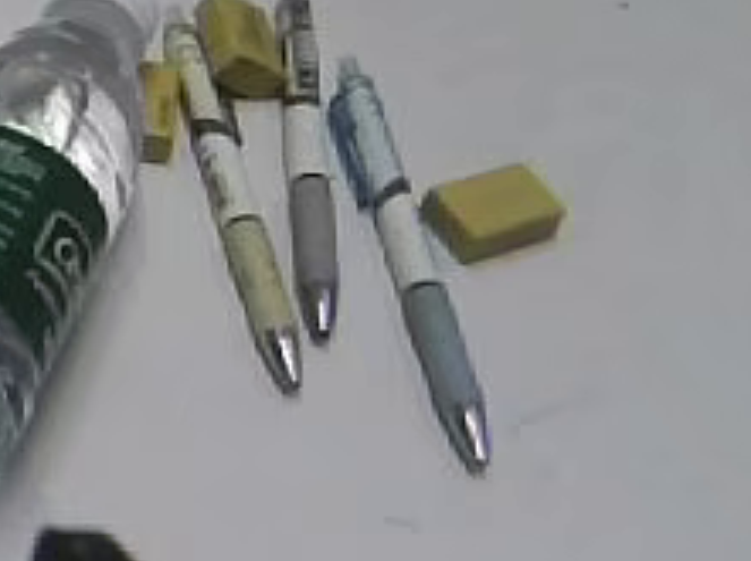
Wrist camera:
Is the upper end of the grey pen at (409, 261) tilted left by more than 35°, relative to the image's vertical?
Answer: no
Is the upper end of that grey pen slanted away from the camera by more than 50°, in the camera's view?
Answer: no
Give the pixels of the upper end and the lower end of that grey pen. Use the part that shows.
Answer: (337, 62) and (484, 470)
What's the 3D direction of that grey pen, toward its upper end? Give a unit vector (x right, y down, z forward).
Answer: [-0.23, -0.76, 0.61]
